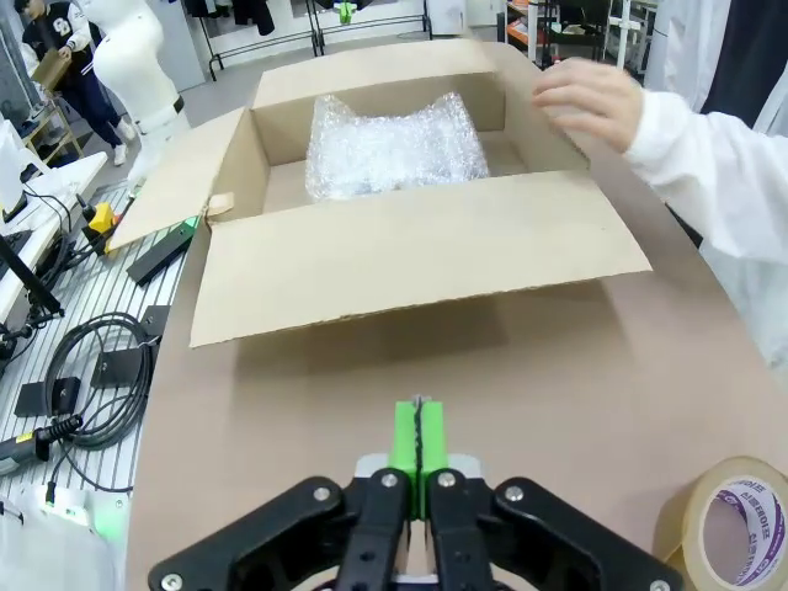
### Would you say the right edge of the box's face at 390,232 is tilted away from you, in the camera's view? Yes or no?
No.

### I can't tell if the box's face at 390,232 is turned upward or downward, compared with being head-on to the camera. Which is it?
Up.

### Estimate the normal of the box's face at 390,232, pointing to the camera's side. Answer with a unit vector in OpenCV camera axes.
[-0.12, -0.64, -0.76]

